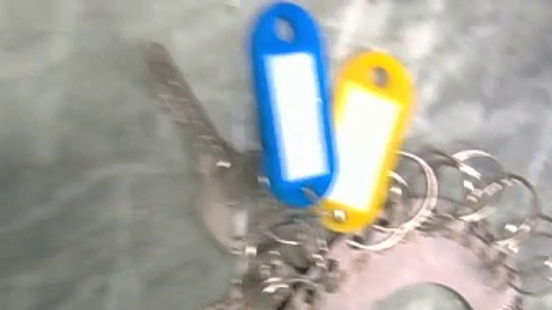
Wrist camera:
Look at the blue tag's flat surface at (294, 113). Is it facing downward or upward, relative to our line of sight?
Upward.
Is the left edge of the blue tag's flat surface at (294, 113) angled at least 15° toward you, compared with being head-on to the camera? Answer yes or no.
Yes.
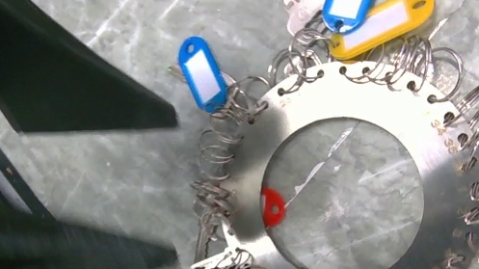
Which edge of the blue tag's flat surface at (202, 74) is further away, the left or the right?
The left edge.
